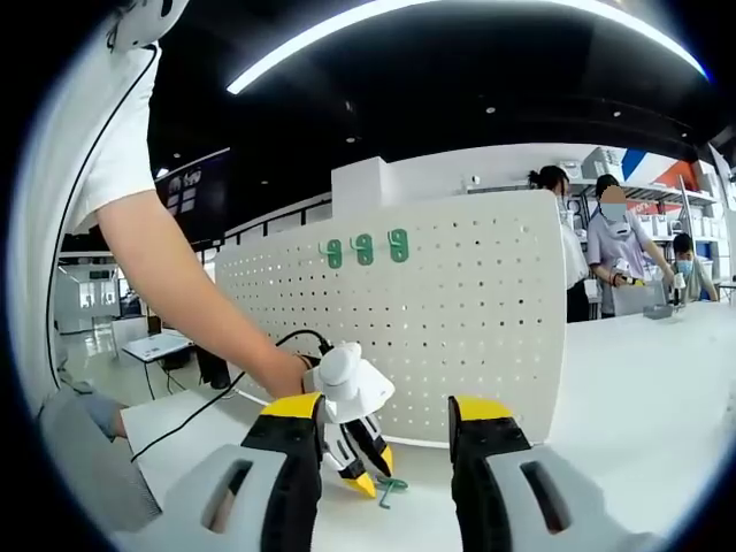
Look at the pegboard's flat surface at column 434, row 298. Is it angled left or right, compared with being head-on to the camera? left
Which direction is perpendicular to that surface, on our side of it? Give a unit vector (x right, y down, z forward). x=-0.44, y=0.03, z=-0.90
